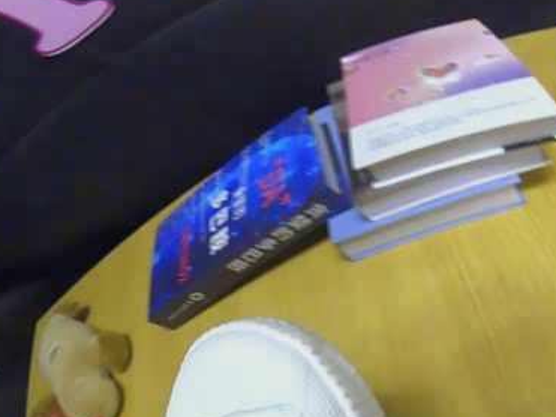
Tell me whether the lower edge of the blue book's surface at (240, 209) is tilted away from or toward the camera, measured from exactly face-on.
toward
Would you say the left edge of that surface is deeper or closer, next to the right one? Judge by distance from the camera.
deeper
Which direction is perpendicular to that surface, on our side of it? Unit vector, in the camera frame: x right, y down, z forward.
[-0.71, -0.49, -0.50]
